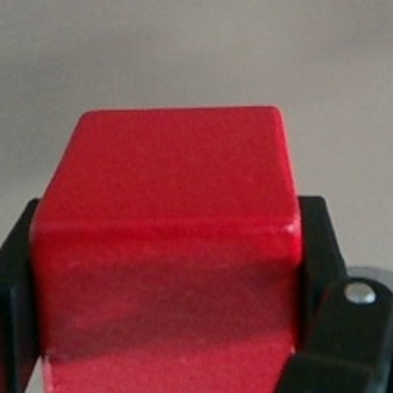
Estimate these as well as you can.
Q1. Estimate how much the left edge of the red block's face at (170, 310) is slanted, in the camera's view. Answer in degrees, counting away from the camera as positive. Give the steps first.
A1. Normal (right, down, forward): x=-0.02, y=0.53, z=-0.85
Result: 4

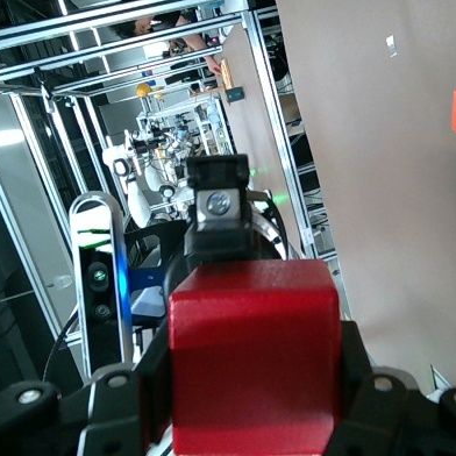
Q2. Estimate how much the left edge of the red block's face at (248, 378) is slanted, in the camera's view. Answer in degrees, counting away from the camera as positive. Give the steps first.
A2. Normal (right, down, forward): x=-0.18, y=0.12, z=-0.98
Result: 8

